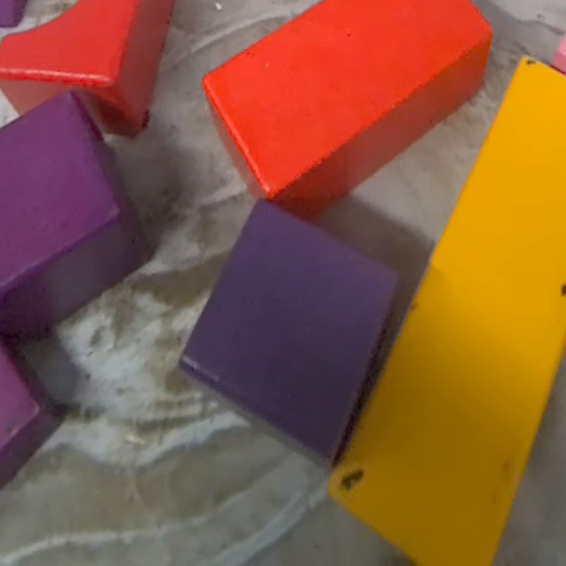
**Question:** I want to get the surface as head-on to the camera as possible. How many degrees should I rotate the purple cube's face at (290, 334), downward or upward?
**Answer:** turn it 7 degrees down

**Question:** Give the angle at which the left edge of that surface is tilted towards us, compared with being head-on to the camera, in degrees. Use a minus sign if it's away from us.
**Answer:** -5

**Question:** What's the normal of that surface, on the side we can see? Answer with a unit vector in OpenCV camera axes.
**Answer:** x=-0.09, y=-0.17, z=-0.98

